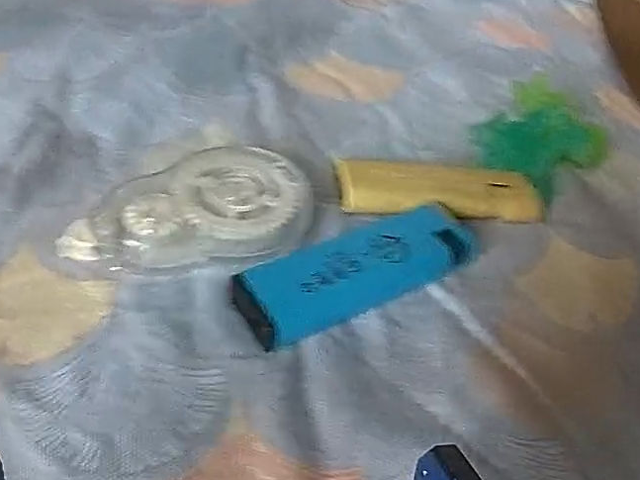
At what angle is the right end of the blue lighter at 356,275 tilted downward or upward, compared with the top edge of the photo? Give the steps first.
Ends: right 470,225; left 241,324
Result: 23 deg upward
